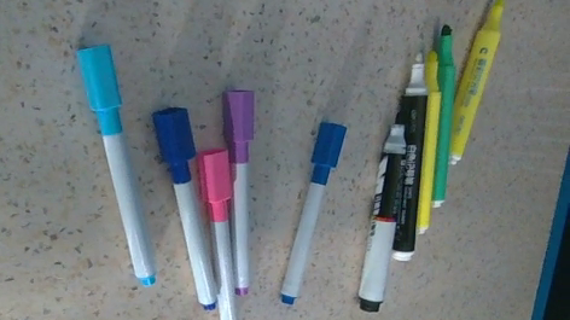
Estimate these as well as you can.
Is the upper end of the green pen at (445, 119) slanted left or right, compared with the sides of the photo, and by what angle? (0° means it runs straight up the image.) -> Right by 3°.
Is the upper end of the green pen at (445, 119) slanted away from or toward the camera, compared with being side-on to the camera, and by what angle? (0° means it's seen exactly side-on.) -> Toward by 4°.
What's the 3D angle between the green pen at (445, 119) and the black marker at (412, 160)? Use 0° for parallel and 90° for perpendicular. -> 3°.
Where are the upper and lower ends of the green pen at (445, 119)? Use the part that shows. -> (449, 25) and (440, 207)
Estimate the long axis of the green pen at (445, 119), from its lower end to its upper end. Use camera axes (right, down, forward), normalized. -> [-0.04, -0.99, -0.14]
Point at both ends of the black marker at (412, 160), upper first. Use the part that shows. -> (418, 55) and (404, 260)
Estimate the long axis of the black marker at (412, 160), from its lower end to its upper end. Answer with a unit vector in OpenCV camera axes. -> [0.00, -0.99, -0.12]
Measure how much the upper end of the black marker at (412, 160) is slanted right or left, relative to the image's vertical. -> Right by 4°.
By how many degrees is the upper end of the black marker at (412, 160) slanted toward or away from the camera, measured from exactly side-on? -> Toward by 7°.
